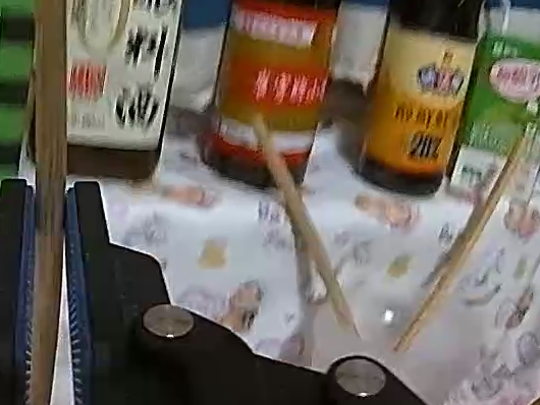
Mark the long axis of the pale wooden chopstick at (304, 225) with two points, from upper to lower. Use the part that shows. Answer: (251, 115) and (352, 335)
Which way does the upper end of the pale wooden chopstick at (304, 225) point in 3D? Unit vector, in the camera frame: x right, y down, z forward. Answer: x=-0.44, y=-0.88, z=-0.18
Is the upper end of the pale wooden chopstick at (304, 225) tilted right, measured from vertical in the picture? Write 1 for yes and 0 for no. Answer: 0
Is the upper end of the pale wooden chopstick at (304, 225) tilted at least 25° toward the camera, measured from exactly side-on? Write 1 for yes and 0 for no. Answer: 0
